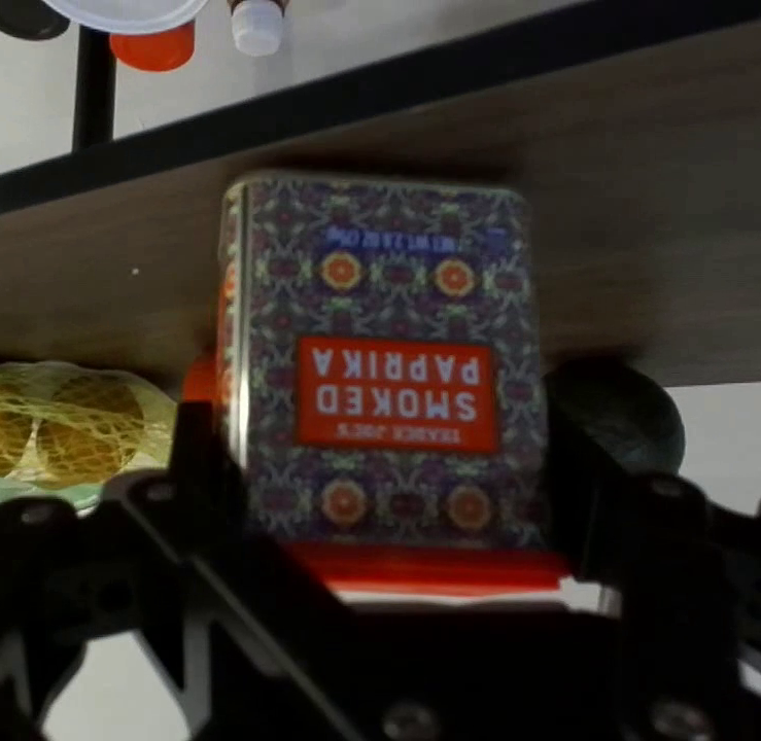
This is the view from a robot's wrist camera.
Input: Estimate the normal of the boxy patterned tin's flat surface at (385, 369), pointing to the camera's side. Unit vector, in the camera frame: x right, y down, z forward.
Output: [0.29, -0.29, -0.91]
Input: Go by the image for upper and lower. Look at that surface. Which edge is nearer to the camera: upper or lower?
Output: lower
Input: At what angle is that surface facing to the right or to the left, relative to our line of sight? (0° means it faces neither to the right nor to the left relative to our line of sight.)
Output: right by 18 degrees
